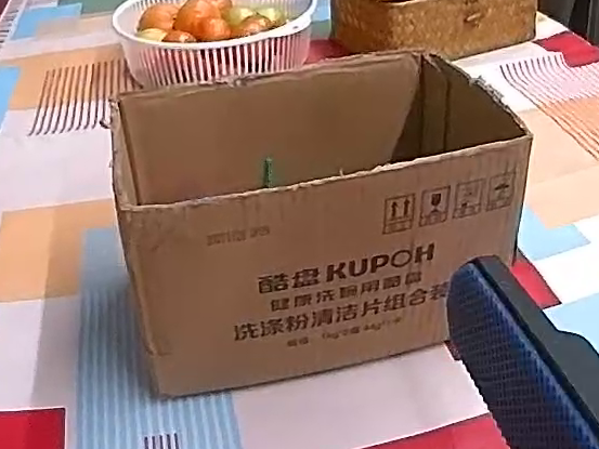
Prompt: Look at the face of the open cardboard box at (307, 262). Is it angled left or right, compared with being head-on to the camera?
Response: Right

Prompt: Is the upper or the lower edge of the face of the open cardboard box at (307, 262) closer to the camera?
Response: The upper edge

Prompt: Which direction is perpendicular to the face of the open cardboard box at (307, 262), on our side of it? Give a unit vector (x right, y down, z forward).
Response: [0.24, 0.58, -0.78]

